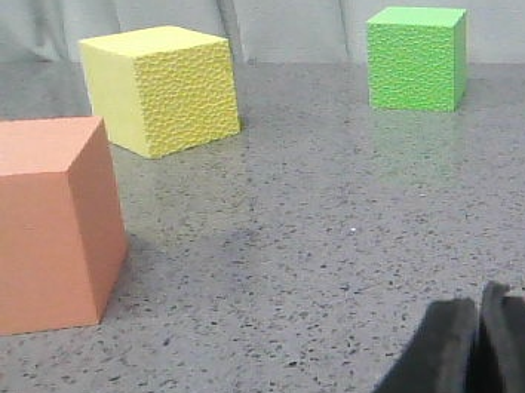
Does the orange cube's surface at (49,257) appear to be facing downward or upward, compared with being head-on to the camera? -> Downward
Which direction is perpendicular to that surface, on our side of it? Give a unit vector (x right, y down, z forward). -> (0.02, 0.41, -0.91)
